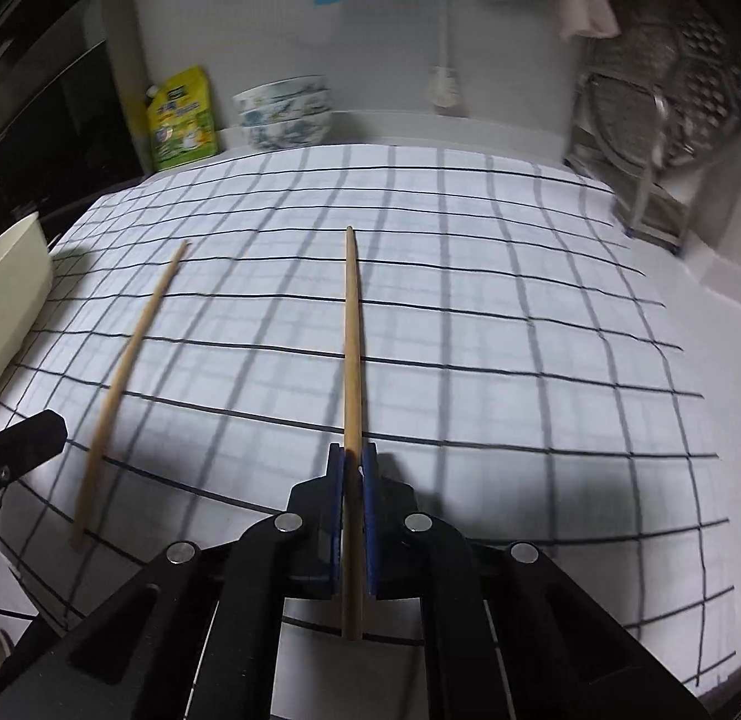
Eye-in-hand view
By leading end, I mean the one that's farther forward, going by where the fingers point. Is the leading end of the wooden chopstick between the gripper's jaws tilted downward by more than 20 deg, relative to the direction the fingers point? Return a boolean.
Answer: False
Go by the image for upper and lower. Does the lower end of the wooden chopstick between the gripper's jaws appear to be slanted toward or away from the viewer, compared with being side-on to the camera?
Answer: Toward.
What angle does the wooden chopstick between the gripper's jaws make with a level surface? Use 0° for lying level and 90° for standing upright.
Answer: 0 deg.
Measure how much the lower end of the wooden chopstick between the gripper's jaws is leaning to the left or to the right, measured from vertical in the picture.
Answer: 0 deg.
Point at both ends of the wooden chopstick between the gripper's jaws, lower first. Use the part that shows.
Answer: column 353, row 639 and column 351, row 226
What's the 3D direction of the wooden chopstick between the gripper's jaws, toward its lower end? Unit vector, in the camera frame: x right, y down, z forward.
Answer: x=0.04, y=0.79, z=-0.62
